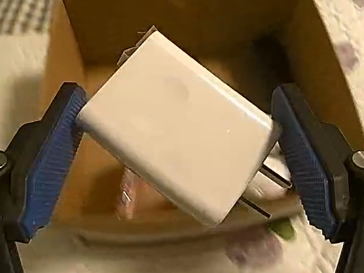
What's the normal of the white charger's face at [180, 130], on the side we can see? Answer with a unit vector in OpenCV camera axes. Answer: [0.15, -0.18, -0.97]
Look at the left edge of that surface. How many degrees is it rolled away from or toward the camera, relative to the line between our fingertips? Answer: 7 deg toward the camera
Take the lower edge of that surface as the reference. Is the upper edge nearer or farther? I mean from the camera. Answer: farther
